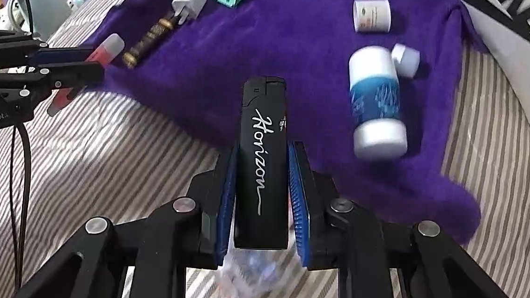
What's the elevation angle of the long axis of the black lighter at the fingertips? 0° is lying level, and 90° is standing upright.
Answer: 6 degrees.
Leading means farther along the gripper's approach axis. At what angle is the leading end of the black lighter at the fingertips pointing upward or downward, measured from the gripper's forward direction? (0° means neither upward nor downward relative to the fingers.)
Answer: Up by 45 degrees.
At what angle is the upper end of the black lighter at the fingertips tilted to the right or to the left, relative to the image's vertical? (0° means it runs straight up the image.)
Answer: Right by 1 degree.
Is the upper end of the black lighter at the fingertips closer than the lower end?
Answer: Nope.
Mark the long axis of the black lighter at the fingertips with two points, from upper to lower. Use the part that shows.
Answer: x=265, y=76 and x=261, y=250
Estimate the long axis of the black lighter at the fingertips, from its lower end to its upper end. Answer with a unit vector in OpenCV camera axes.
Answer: [0.02, -0.96, 0.27]
